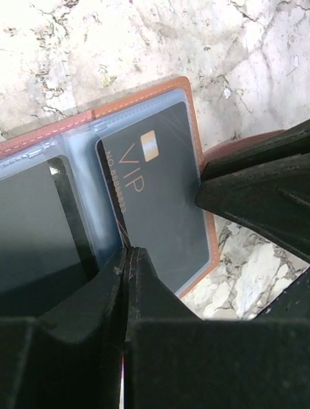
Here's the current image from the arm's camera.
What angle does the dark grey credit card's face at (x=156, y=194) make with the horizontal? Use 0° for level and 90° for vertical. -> 1°
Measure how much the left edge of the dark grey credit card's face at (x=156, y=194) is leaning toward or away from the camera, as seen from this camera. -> toward by 45°
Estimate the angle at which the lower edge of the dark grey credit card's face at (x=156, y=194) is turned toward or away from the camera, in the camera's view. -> away by 9°
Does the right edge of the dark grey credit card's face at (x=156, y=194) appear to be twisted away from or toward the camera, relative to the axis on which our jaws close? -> away
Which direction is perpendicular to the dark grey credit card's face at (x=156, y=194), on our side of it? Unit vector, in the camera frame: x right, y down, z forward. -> x=0.70, y=0.13, z=-0.70
